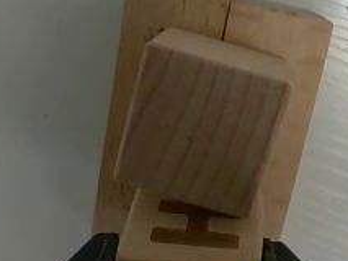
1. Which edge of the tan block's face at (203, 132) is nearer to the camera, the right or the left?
the right edge
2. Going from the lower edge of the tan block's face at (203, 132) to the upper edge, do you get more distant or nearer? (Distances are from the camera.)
nearer
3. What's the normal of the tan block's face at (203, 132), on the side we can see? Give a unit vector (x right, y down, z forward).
[-0.20, 0.25, -0.95]
